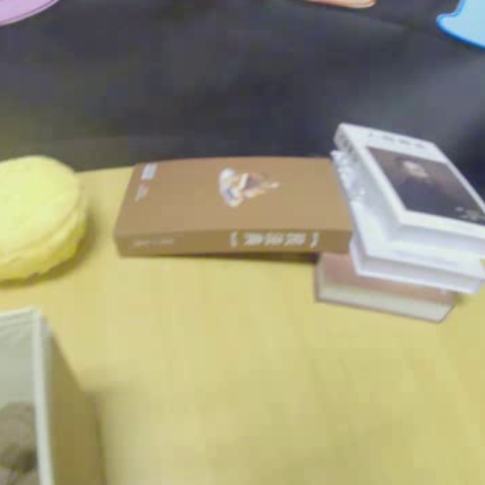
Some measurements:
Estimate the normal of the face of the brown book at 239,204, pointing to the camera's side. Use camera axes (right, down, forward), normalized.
[-0.01, -0.73, -0.69]
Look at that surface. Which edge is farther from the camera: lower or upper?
Upper
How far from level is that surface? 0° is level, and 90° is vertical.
10 deg
